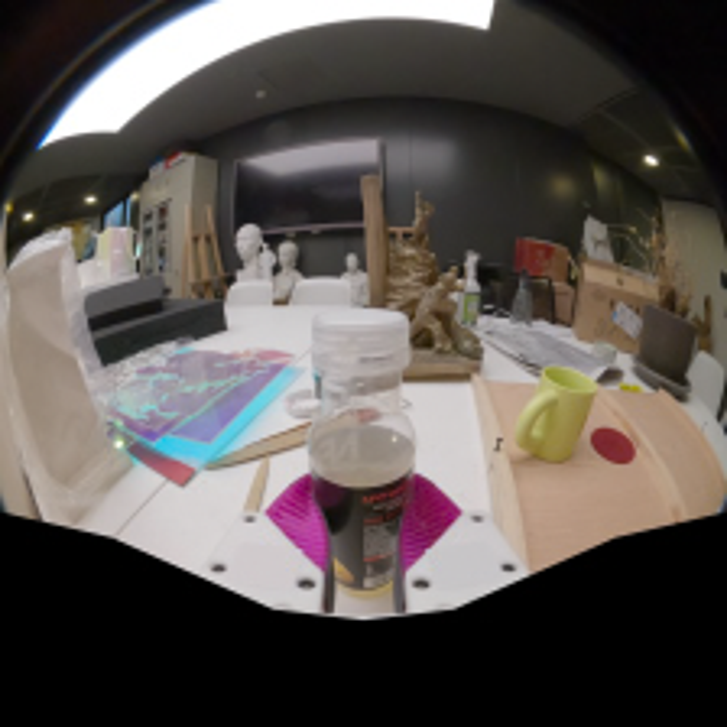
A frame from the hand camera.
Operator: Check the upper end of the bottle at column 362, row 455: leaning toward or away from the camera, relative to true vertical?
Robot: away from the camera
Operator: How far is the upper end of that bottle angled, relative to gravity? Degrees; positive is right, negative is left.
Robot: -2
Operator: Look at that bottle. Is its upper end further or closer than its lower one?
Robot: closer
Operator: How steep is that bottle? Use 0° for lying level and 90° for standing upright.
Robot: 80°
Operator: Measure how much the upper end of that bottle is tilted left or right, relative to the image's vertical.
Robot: left by 2°
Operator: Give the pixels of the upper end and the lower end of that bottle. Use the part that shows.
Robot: column 357, row 309 and column 367, row 595
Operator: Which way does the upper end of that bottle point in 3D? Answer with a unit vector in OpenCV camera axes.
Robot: [-0.03, -0.98, -0.21]
